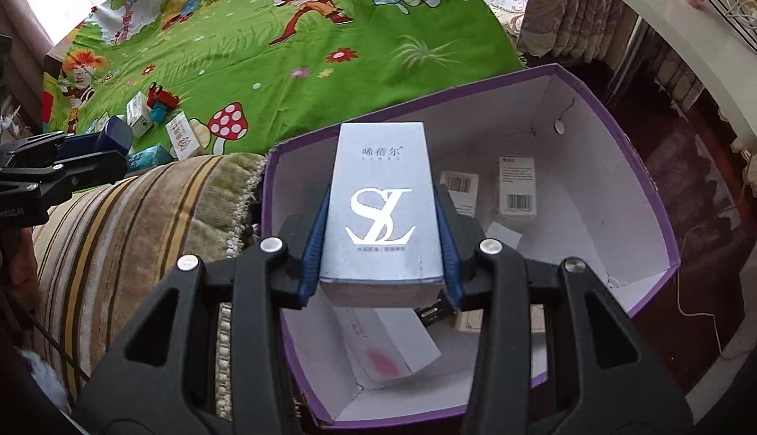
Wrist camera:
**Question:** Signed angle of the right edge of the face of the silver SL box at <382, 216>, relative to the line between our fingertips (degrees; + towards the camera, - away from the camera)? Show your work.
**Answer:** Normal (right, down, forward): (-0.04, -0.53, -0.85)
Line between the fingertips: (1.00, 0.00, -0.01)
Result: 2

